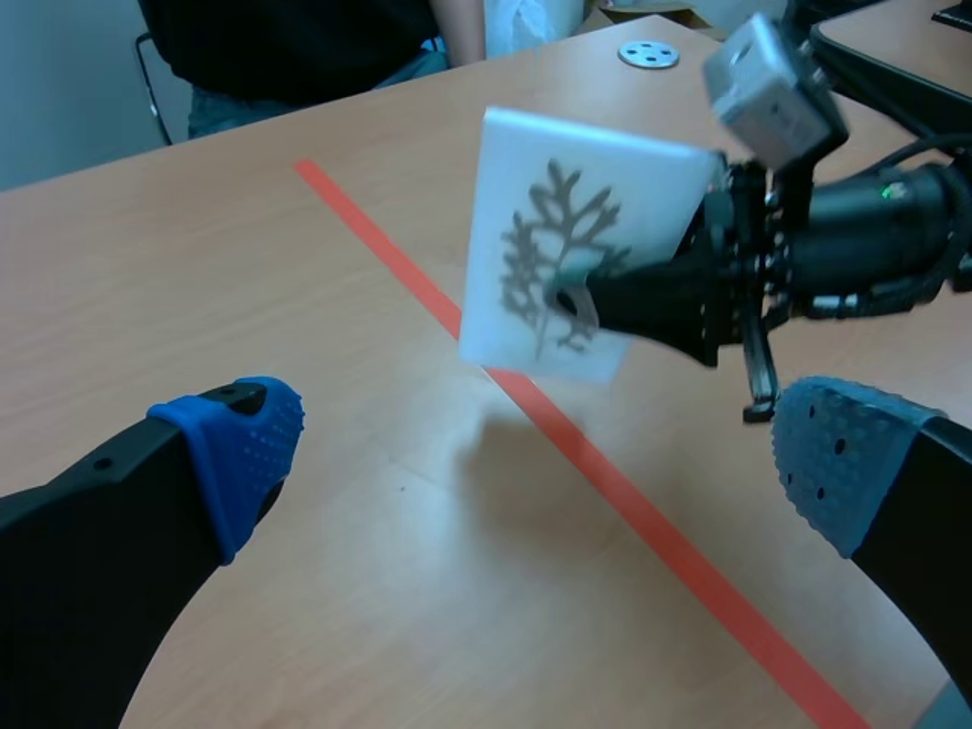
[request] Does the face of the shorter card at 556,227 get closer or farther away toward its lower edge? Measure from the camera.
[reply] farther away
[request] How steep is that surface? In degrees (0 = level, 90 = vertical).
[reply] 87 degrees
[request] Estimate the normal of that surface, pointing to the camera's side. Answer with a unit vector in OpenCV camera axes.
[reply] (-0.17, 0.71, -0.68)
